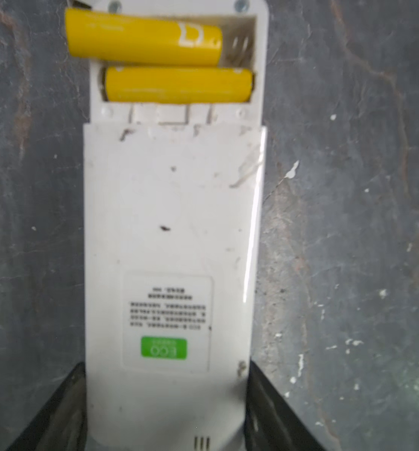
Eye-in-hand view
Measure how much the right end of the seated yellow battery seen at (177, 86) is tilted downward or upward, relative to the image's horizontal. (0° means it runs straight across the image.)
Downward by 1 degree.

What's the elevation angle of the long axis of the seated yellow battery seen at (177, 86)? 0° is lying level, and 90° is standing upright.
8 degrees.

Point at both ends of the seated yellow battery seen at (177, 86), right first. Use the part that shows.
(252, 88) and (103, 84)

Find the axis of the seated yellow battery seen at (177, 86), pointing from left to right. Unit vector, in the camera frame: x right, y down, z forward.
x=0.99, y=0.05, z=0.12

